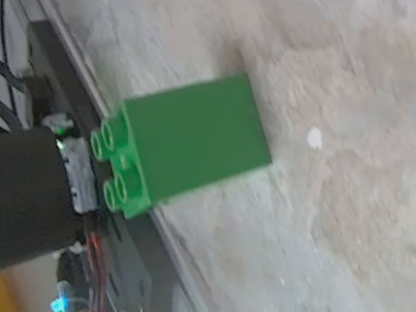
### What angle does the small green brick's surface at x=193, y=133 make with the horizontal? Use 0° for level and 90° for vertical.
90 degrees

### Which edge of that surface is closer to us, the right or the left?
the left edge

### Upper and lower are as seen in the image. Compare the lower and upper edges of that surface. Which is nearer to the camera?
the lower edge

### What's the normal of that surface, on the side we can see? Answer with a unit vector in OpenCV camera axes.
(0.28, -0.17, -0.94)

